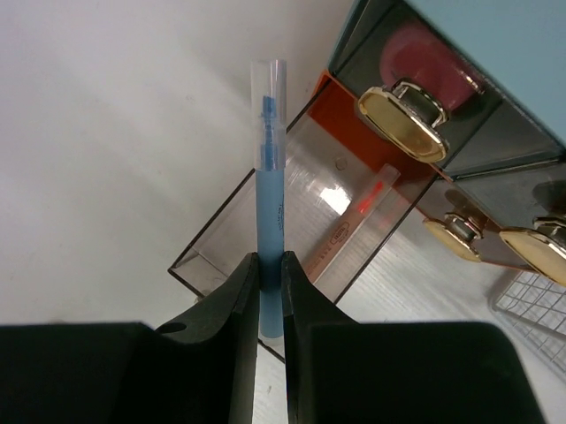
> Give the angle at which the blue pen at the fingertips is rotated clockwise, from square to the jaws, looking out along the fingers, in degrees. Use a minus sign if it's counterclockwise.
1
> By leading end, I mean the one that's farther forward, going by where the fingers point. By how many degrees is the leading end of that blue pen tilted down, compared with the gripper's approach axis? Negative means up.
-54
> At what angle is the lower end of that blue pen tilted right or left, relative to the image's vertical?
0 degrees.
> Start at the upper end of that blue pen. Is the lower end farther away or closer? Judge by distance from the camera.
Farther away.
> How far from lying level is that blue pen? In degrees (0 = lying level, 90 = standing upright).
14 degrees.
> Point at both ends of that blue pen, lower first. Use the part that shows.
(271, 338) and (269, 59)
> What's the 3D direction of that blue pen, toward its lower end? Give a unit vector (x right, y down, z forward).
(0.00, 0.97, 0.24)
